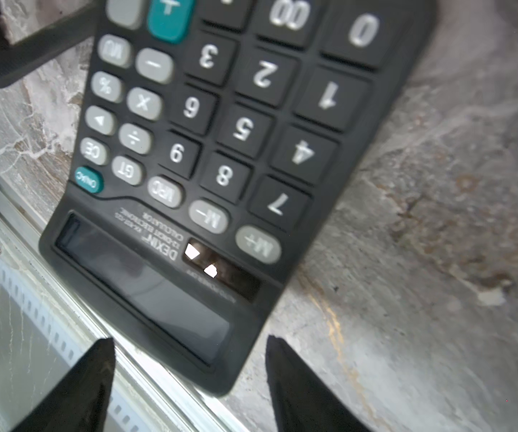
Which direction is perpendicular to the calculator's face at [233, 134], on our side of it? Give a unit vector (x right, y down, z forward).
[-0.09, 0.22, -0.97]
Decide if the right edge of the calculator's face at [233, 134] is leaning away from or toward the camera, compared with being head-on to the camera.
toward the camera
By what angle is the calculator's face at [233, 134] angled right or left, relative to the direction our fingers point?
21 degrees left
